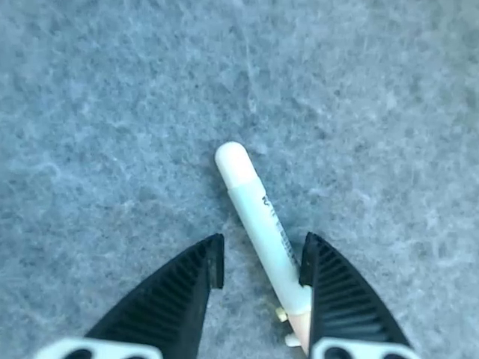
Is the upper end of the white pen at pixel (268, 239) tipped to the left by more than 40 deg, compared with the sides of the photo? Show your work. Ends: upper (226, 142); lower (316, 350)
Result: no
